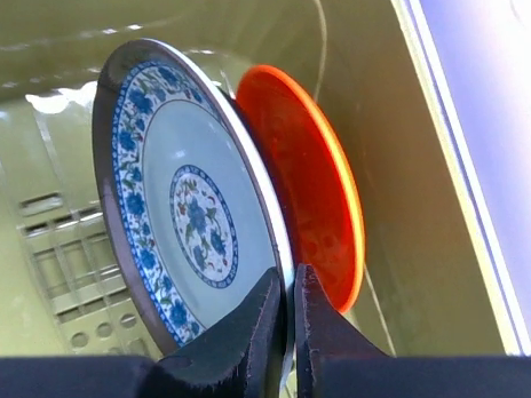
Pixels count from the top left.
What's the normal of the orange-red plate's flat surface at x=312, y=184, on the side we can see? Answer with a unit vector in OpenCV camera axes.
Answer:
(-0.89, 0.29, -0.35)
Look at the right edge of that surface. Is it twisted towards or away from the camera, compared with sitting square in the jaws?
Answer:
Towards
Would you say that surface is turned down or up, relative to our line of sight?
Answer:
Down
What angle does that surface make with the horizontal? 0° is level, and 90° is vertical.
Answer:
88°
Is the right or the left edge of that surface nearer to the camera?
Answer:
Right
